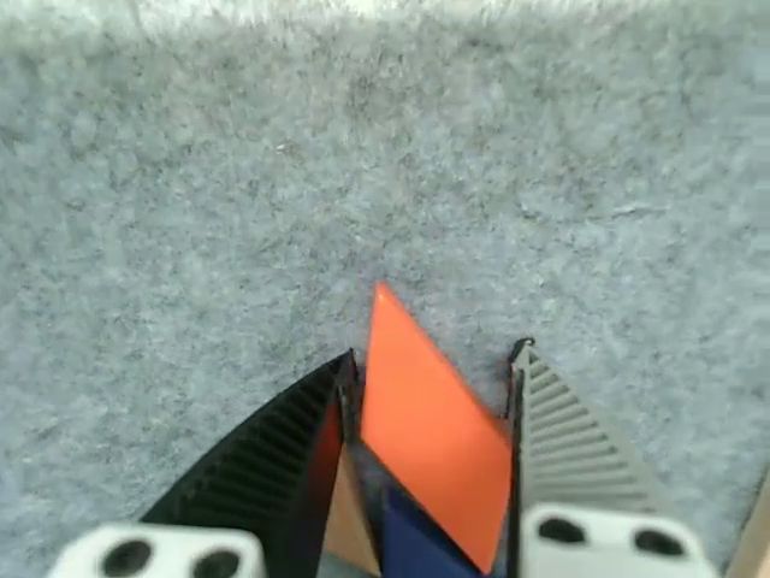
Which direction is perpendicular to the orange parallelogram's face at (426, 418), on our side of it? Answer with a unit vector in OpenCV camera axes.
x=-0.07, y=0.26, z=-0.96
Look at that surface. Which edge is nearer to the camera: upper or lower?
the upper edge
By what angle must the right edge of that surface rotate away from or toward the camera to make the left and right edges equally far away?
0°
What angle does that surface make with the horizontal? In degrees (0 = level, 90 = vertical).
4°
